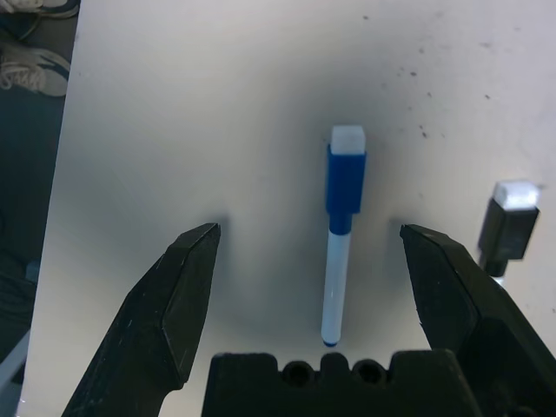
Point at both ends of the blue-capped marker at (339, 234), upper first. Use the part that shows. (349, 125) and (329, 346)
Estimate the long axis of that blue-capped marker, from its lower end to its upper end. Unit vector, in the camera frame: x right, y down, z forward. (-0.03, -0.82, -0.57)
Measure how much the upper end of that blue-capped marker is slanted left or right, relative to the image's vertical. Right by 5°.
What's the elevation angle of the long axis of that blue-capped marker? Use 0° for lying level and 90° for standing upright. 3°.
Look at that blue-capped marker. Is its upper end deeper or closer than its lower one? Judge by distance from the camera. Closer.
